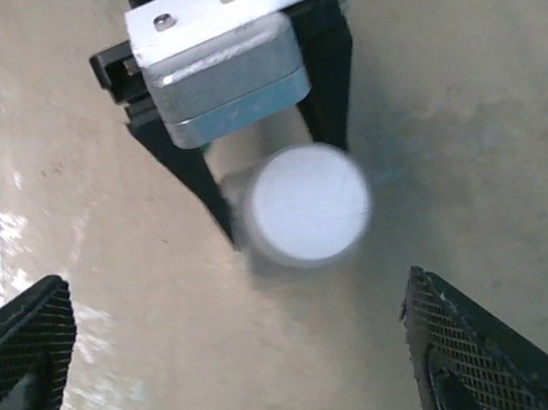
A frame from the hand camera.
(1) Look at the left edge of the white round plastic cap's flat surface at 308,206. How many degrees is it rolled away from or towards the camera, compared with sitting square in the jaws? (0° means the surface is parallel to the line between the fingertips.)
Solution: Towards the camera by 1 degree.
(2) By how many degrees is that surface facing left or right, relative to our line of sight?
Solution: Right by 9 degrees.
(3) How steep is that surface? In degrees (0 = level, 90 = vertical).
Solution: 16 degrees.
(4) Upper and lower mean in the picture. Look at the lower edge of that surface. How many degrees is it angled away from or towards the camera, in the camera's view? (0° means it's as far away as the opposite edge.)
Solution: Away from the camera by 1 degree.
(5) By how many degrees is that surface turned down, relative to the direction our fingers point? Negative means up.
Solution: -35
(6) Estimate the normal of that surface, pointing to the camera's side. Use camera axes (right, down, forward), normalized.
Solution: [0.09, 0.02, -1.00]
